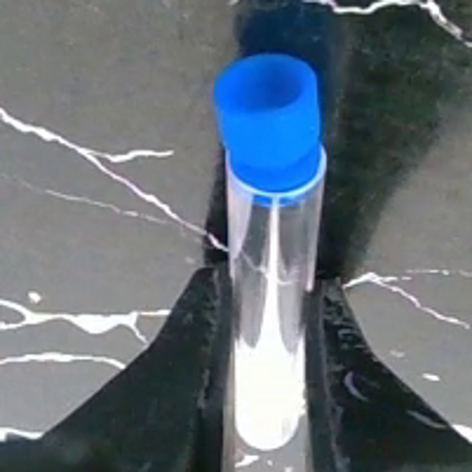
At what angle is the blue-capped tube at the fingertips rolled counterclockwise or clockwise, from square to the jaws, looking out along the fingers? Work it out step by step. Ends: upper (278, 55); lower (265, 449)
Axis, lower to upper (right, down, forward): (-0.01, -0.60, -0.80)
Fingers: (0.04, -0.80, 0.60)
Result: 1 deg clockwise
